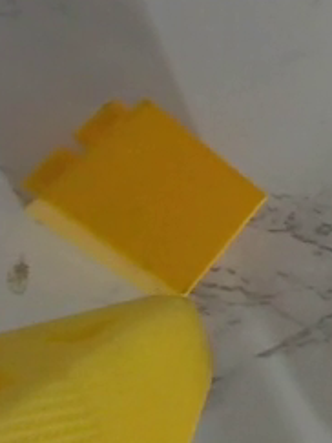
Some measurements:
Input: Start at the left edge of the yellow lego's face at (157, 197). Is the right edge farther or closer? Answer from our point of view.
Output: farther
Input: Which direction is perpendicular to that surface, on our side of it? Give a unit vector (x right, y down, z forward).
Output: [0.19, -0.04, -0.98]
